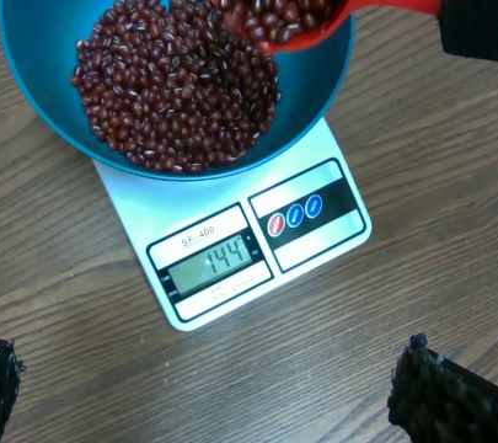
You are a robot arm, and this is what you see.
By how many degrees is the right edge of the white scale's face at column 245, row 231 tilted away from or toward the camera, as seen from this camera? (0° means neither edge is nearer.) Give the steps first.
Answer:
Normal (right, down, forward): [0.22, 0.00, -0.97]
Result: Away by 12°.
